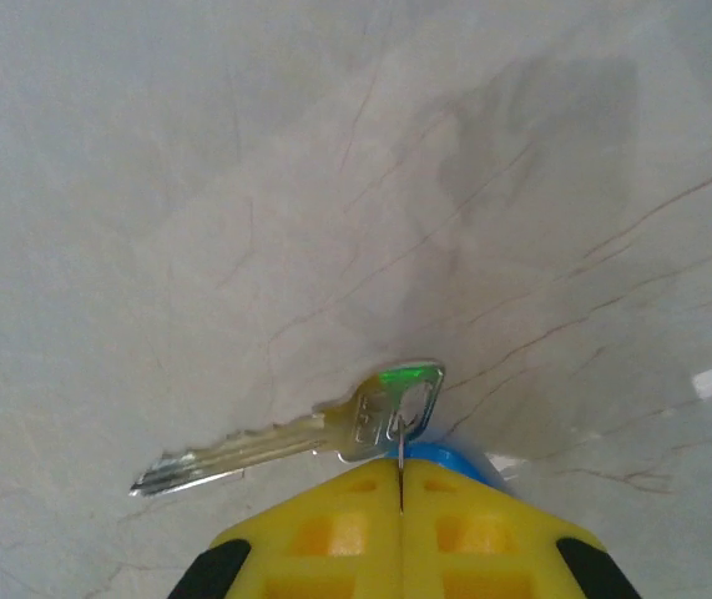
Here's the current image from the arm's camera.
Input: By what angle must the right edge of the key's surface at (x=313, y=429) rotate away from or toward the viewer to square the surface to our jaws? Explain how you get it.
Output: Normal (right, down, forward): [-0.32, 0.30, -0.90]
Line between the fingertips: [1.00, -0.01, -0.09]
Result: turn it 14 degrees away from the viewer
